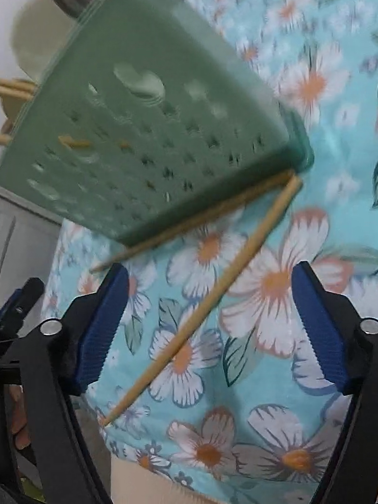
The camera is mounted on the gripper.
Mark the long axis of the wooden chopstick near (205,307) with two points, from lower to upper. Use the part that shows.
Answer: (103,426) and (300,178)
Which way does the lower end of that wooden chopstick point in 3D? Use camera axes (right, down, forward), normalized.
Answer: x=-0.56, y=0.79, z=0.25
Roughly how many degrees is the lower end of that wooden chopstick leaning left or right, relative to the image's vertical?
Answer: left by 38°
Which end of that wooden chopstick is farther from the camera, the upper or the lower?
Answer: lower
